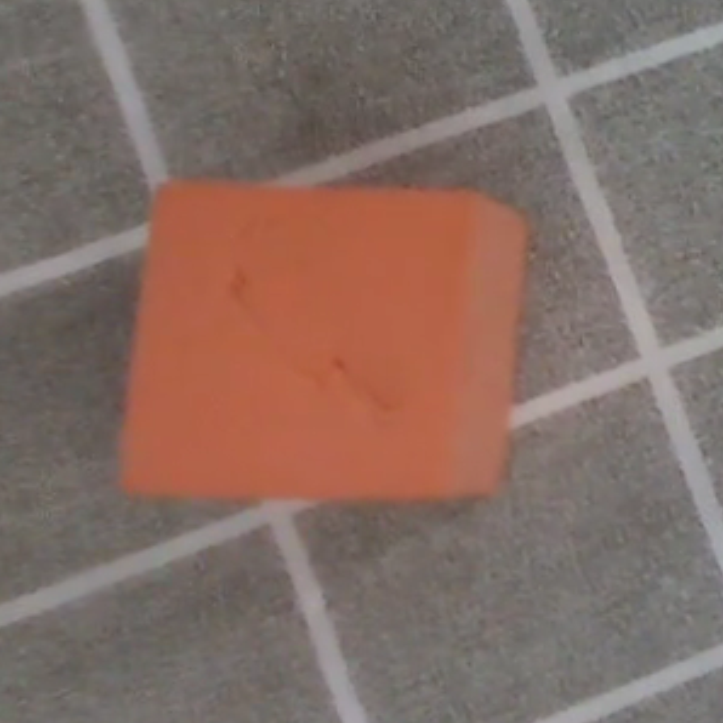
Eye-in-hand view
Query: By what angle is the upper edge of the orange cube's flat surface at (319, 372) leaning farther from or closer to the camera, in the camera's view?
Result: farther from the camera by 1 deg
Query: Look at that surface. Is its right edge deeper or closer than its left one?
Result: closer
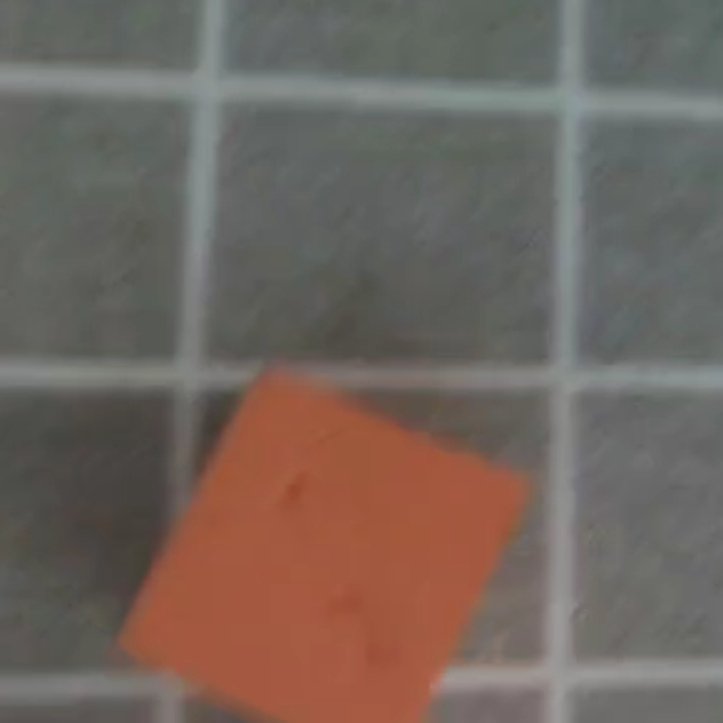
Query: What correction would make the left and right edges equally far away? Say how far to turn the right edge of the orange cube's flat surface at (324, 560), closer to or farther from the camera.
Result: turn it closer to the camera by 2 deg
